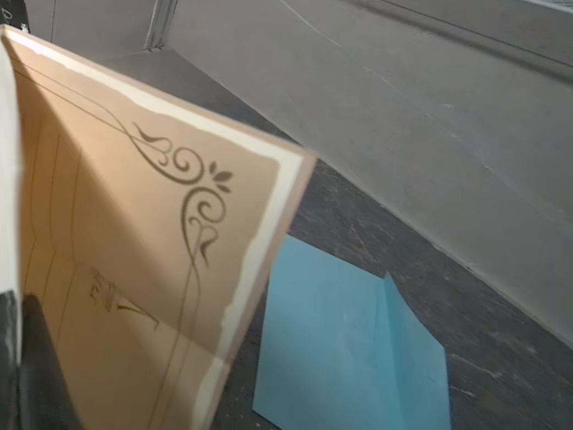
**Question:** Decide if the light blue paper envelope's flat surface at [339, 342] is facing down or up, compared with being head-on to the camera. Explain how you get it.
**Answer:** Normal (right, down, forward): (0.41, -0.66, -0.63)
Result: Up

